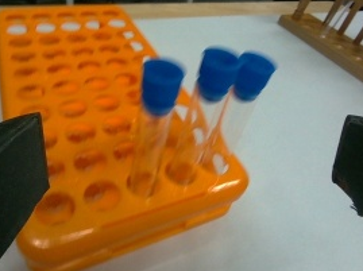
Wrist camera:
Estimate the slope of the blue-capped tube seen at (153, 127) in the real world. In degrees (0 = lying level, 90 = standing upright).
89 degrees
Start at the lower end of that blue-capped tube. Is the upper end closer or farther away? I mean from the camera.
closer
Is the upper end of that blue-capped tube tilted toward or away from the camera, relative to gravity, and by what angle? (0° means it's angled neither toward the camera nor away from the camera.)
0 degrees
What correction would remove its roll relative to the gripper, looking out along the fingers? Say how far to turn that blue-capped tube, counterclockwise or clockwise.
turn it counterclockwise by 10 degrees
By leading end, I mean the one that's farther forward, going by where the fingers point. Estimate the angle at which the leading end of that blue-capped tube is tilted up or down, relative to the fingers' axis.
down by 65 degrees
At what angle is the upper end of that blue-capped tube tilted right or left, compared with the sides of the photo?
right by 11 degrees
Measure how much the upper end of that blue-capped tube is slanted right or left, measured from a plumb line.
0 degrees
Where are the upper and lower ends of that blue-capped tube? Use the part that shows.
(166, 59) and (140, 195)
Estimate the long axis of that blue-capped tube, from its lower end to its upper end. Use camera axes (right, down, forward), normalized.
x=0.20, y=-0.68, z=-0.71
